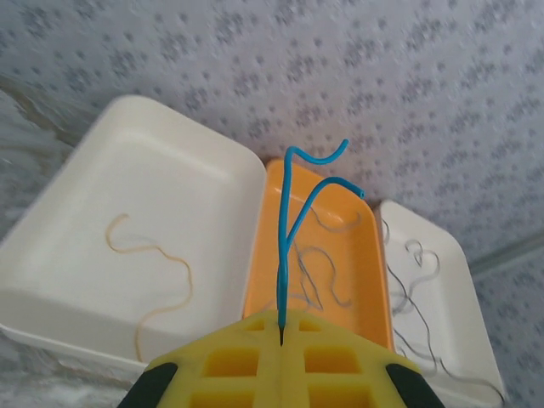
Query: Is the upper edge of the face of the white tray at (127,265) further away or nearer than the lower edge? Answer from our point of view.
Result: further away
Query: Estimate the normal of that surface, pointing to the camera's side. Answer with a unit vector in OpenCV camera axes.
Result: x=0.49, y=-0.53, z=-0.69
